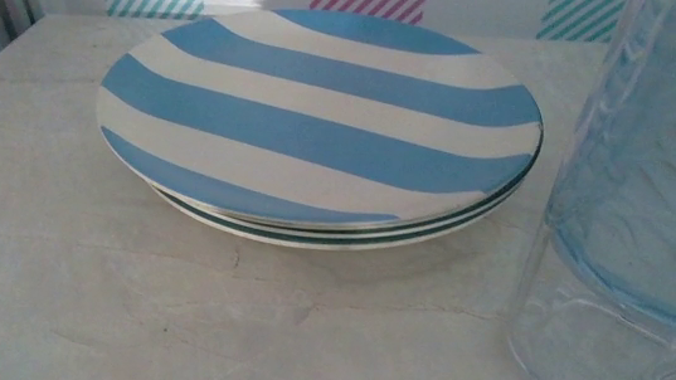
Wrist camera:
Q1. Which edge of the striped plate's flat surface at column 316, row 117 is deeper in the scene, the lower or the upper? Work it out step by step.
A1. Normal (right, down, forward): (0.12, -0.81, -0.58)
Result: Upper

